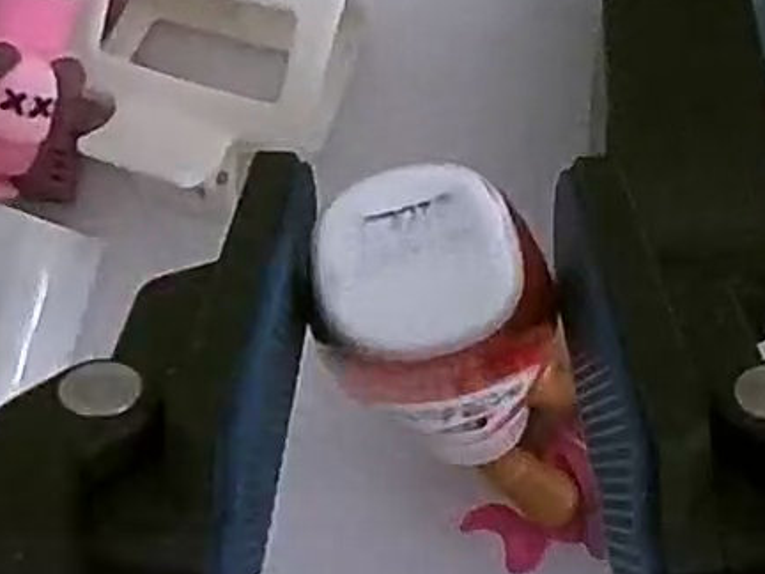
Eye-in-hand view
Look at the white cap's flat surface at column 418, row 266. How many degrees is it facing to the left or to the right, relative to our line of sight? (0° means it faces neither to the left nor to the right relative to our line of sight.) Left by 8°
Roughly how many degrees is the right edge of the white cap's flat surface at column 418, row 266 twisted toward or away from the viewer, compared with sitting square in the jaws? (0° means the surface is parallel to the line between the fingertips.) Toward by 8°
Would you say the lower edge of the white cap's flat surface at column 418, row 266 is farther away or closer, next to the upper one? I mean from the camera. Closer
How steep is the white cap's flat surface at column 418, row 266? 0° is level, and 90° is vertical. 8°
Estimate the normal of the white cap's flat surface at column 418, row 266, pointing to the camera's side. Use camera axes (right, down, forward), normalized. (-0.16, -0.20, -0.97)
